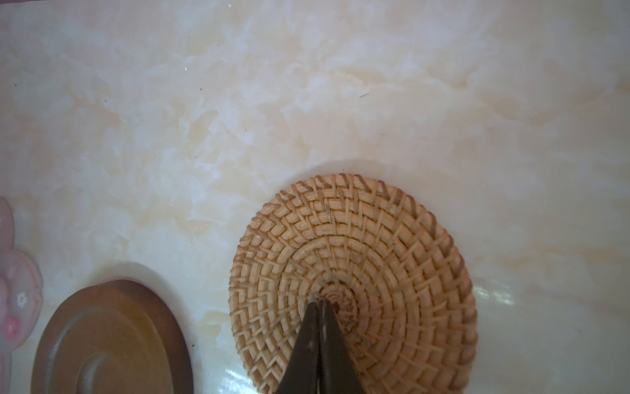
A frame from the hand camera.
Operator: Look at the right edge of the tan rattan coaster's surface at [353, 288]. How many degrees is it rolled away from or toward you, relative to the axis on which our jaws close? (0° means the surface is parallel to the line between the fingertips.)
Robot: Toward me by 15°
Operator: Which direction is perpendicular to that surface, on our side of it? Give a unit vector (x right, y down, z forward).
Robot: x=-0.26, y=-0.03, z=-0.96
